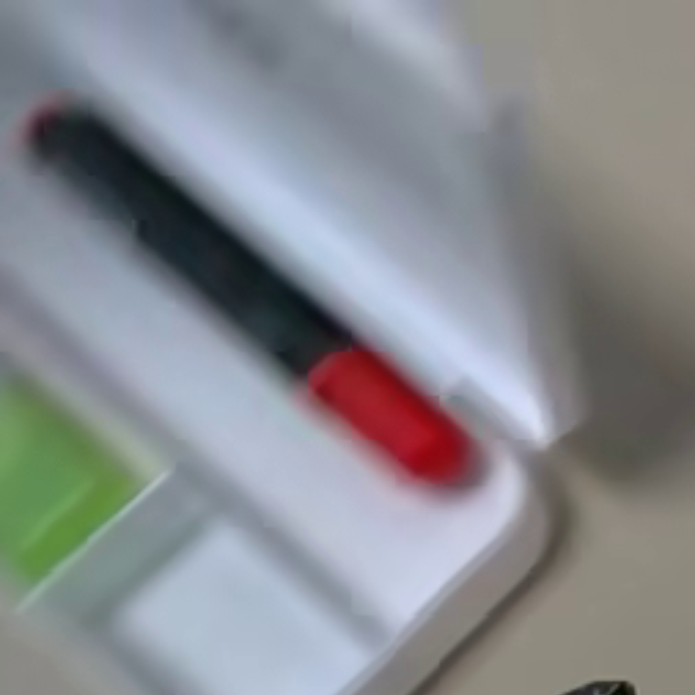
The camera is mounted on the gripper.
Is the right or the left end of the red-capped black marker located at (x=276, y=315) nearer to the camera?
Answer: the right end
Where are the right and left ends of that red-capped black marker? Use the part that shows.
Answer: (x=462, y=477) and (x=38, y=110)
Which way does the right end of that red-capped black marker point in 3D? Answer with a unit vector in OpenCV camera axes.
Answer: [0.59, 0.53, -0.61]
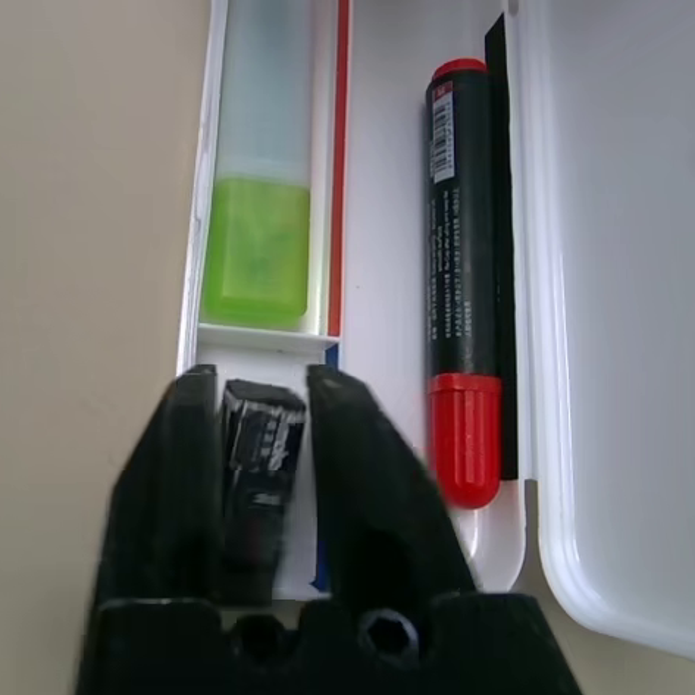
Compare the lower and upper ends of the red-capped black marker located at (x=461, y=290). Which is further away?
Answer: the upper end
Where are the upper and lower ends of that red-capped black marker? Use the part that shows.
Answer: (x=454, y=60) and (x=466, y=507)
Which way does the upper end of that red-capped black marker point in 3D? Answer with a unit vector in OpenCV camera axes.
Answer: [0.02, -0.98, 0.22]
